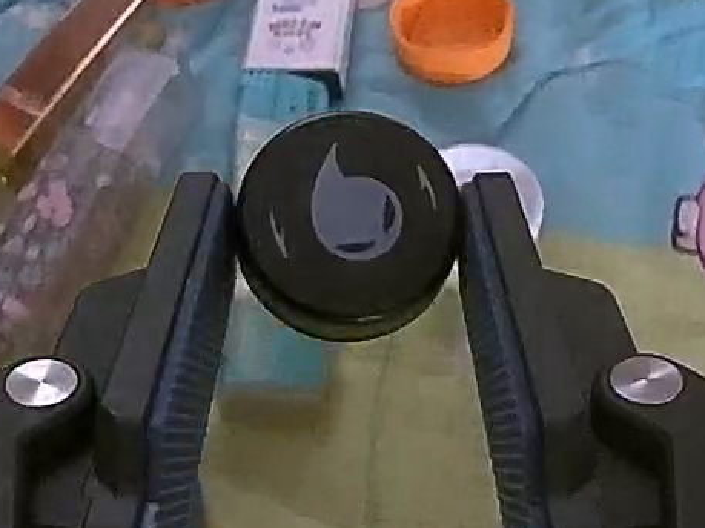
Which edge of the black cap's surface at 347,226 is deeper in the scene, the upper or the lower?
the upper edge
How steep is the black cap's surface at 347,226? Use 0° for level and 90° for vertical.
13 degrees
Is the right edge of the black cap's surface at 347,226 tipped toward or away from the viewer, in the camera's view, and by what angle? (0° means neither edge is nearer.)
2 degrees away from the viewer
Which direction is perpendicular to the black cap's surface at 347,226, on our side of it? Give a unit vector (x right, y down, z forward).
(0.04, -0.29, -0.95)
